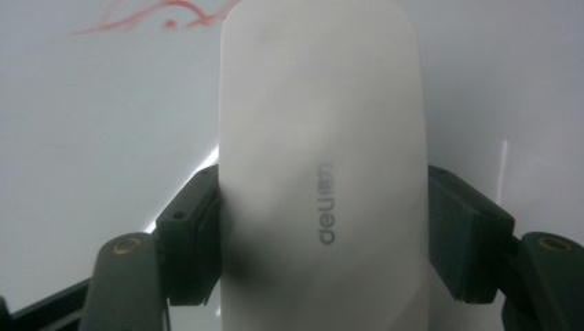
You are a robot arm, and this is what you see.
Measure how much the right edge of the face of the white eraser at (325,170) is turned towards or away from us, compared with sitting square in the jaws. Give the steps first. Normal (right, down, forward): (0.02, -0.07, -1.00)
Line between the fingertips: (1.00, 0.01, 0.00)
Result: 1 degree away
